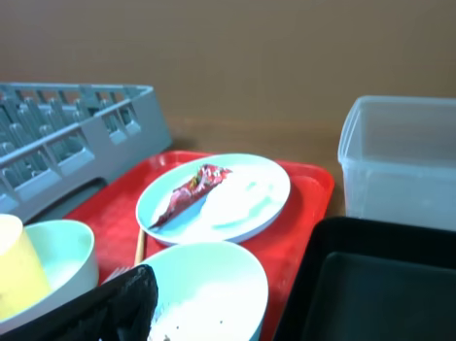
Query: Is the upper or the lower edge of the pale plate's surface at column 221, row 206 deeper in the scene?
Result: The upper edge.
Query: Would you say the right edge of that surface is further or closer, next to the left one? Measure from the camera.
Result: Closer.
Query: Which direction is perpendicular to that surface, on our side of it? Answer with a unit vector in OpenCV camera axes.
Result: (-0.19, -0.82, -0.54)
